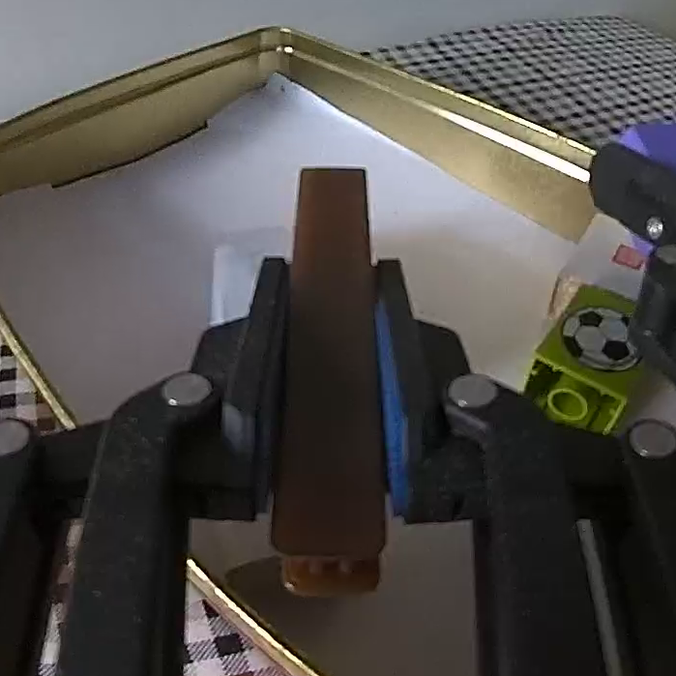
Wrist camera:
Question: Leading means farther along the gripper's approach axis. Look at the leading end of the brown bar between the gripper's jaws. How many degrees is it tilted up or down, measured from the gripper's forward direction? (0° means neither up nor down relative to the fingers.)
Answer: up by 18 degrees

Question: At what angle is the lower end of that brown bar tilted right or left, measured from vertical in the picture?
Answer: left by 1 degree

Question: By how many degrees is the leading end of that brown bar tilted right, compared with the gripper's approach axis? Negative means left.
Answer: 1

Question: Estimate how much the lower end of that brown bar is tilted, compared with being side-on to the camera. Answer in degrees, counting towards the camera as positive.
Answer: 37

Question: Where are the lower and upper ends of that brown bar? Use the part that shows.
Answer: x=325, y=594 and x=334, y=168

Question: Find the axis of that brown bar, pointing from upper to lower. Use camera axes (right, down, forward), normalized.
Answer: (-0.01, 0.81, -0.59)

